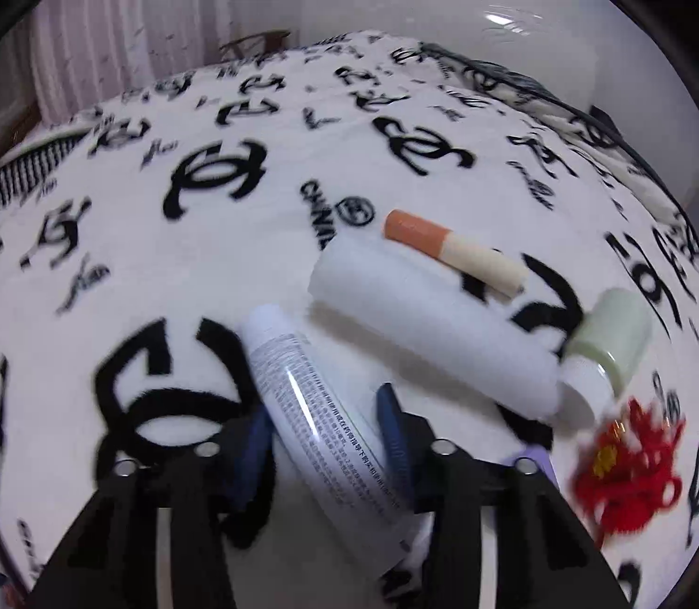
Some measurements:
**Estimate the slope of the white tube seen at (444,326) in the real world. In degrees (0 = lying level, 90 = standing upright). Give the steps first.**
Ends: right (560,404); left (320,256)
Axis, left to right (right, down, forward): x=0.85, y=0.49, z=-0.19
Up: x=0.03, y=-0.57, z=-0.82
Result: 5°.

